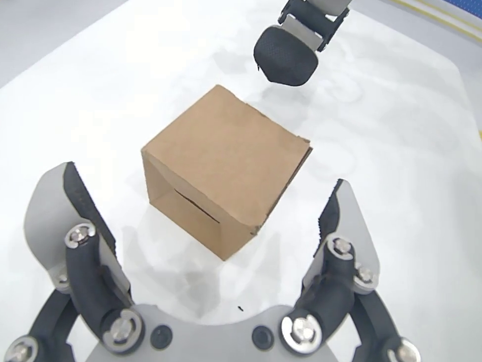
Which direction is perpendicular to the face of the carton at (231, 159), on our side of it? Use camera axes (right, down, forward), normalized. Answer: x=0.24, y=-0.46, z=-0.86
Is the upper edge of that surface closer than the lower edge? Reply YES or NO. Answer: NO
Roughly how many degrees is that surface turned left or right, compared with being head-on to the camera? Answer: right by 14°
